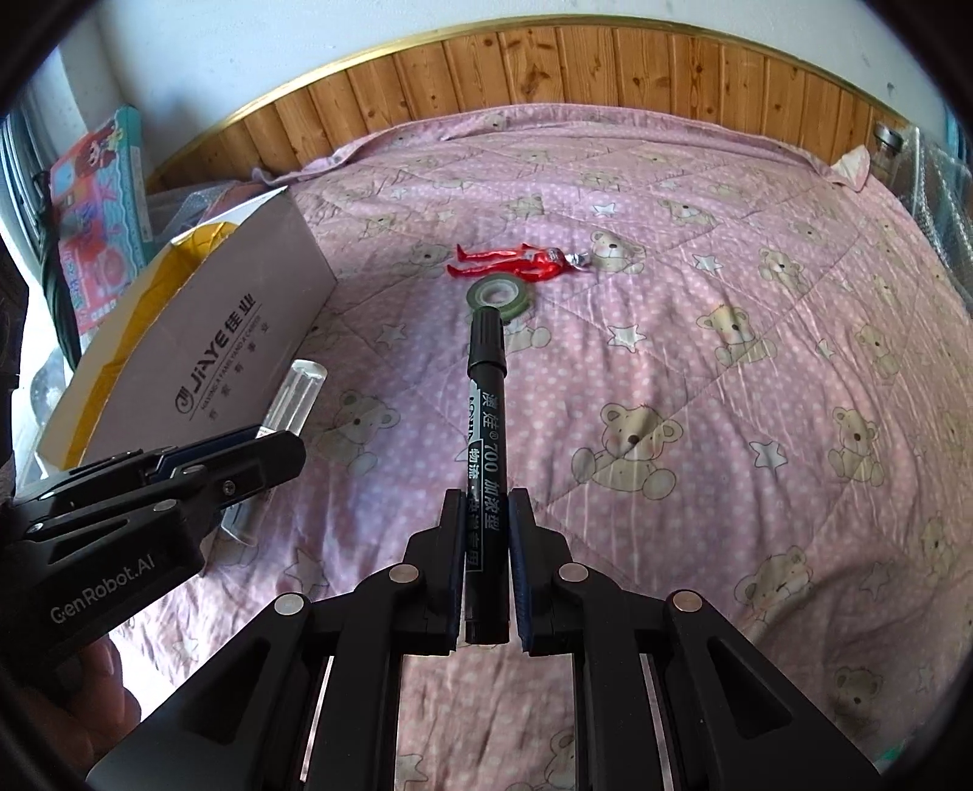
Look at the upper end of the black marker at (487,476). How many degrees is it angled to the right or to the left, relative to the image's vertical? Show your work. Ends: upper (484,306); lower (489,644)
Result: Left by 1°
